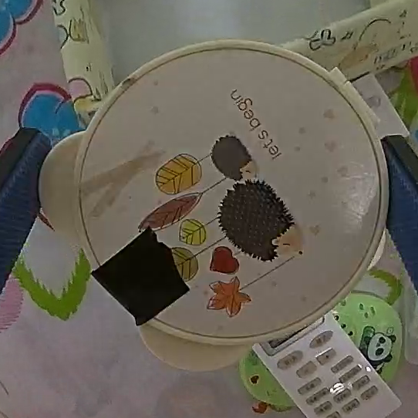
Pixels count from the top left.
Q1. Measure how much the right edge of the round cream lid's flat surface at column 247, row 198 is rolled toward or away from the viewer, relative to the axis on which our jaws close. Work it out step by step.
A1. Normal (right, down, forward): (-0.06, 0.12, -0.99)
Line between the fingertips: (1.00, 0.00, 0.02)
Result: 4 degrees toward.

